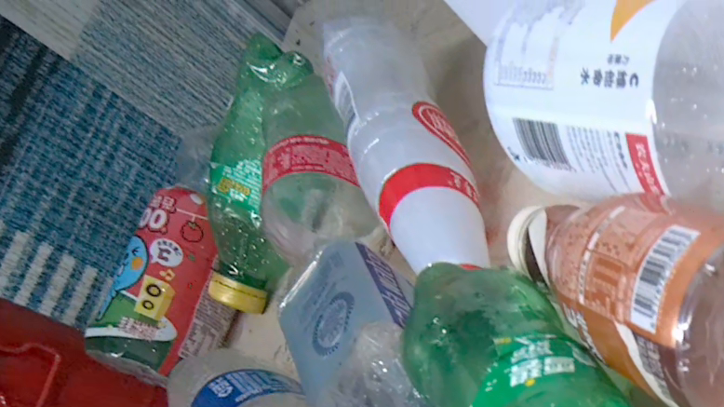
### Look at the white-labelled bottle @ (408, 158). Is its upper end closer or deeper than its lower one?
deeper

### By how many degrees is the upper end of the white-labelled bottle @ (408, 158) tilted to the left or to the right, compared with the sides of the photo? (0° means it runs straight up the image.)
to the left by 23 degrees

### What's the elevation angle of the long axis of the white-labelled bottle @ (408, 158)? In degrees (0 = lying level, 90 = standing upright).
13 degrees

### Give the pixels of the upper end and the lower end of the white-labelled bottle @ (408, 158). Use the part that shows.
(347, 16) and (459, 275)

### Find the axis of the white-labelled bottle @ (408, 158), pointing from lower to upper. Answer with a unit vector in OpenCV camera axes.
x=-0.18, y=-0.62, z=0.77

